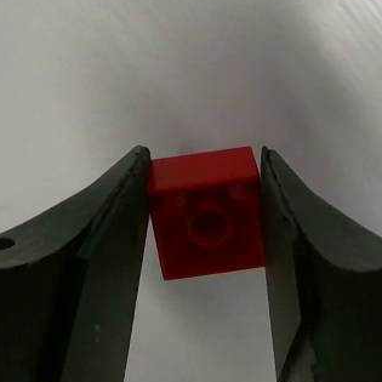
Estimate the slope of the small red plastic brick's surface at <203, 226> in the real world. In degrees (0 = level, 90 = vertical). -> 13°.
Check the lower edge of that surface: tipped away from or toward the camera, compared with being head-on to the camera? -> Away.
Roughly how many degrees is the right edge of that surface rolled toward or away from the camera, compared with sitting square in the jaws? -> 4° away.
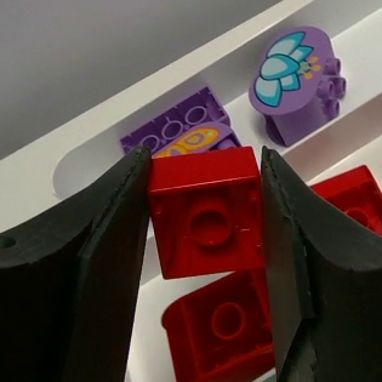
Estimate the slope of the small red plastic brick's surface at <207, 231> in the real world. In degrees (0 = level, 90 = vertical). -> 62°.
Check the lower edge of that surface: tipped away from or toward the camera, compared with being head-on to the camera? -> Away.
